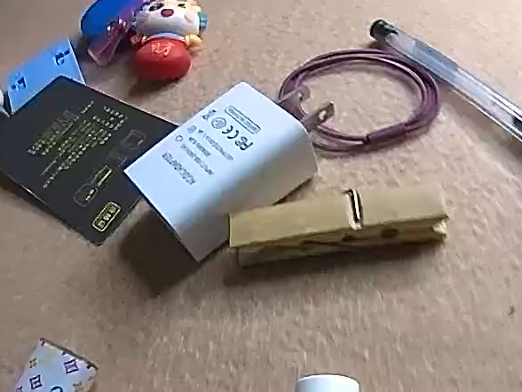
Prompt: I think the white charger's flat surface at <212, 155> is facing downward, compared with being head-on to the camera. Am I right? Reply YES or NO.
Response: NO

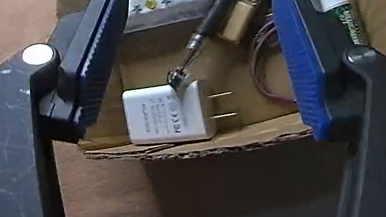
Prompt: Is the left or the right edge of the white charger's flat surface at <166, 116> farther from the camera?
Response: the left edge

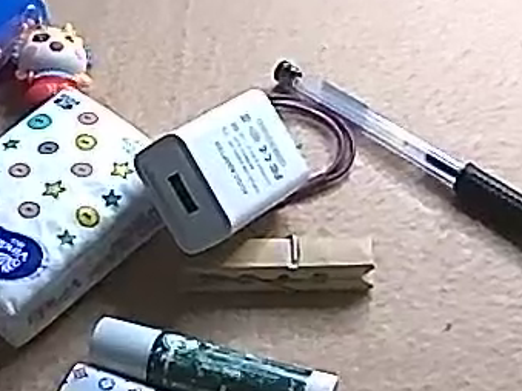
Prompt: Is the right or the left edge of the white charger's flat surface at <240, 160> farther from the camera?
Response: the right edge

